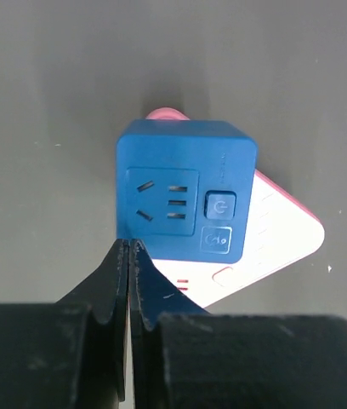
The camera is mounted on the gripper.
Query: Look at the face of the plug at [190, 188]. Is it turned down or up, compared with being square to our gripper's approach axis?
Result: up
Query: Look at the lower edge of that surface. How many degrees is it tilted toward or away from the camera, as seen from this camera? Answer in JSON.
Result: {"direction": "away", "degrees": 16}
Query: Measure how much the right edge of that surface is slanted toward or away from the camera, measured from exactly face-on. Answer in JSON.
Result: {"direction": "away", "degrees": 6}
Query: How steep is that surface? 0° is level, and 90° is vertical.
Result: 11 deg
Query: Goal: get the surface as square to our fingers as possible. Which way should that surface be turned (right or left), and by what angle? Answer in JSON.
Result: {"turn": "right", "degrees": 4}
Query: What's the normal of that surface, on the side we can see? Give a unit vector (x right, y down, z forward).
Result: x=0.05, y=0.31, z=-0.95
